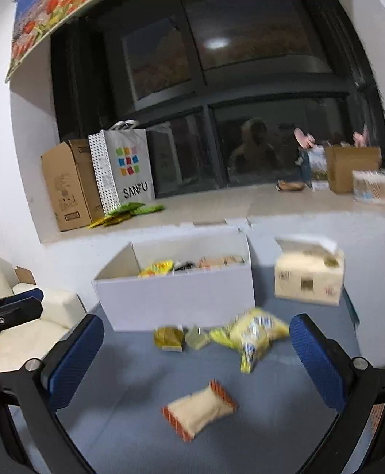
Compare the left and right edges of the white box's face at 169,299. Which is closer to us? Right
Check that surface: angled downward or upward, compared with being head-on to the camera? Down
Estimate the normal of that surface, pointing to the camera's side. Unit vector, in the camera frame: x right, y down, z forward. [-0.12, 0.37, -0.92]
